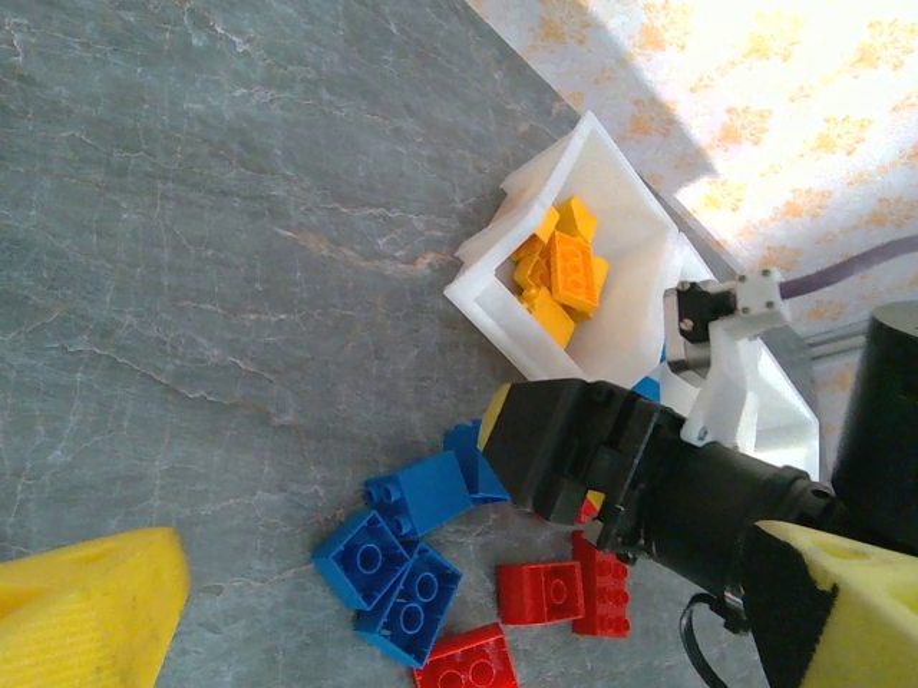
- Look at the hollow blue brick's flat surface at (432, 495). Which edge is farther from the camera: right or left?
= right
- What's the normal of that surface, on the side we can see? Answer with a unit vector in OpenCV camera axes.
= x=0.63, y=-0.28, z=-0.73
